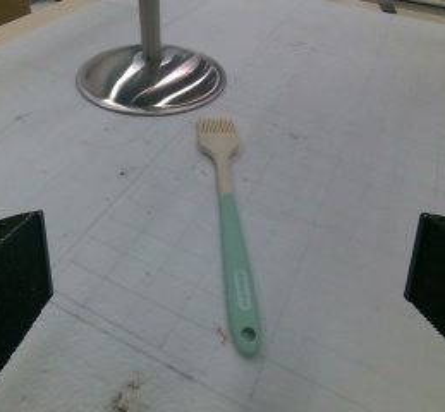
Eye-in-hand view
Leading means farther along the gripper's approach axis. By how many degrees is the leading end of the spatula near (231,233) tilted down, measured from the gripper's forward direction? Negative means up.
-28

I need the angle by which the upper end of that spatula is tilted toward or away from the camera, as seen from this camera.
45° away

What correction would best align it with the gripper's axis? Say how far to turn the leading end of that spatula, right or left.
turn it 2° right

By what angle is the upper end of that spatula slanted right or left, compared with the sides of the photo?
7° left

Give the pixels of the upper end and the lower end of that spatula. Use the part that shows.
(216,116) and (247,356)

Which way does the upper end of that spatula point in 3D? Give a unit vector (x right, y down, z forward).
[-0.08, -0.71, 0.70]

